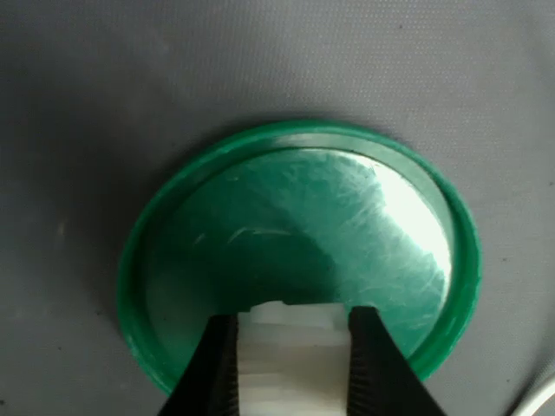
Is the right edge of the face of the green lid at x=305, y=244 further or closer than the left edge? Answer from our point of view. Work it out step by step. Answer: Normal (right, down, forward): x=0.10, y=0.41, z=-0.91
Result: Further.
